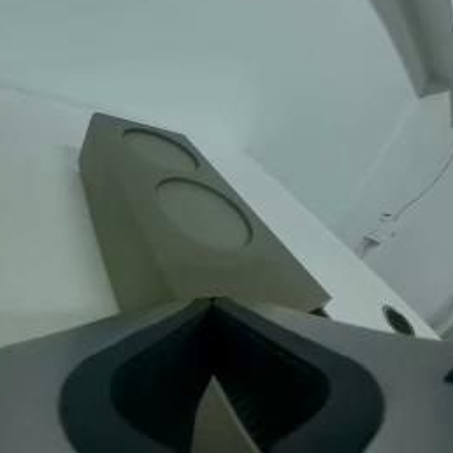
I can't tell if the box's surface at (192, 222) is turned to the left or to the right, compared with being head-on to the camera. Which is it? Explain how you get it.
Normal (right, down, forward): x=0.47, y=-0.73, z=-0.49
Result: To the right.
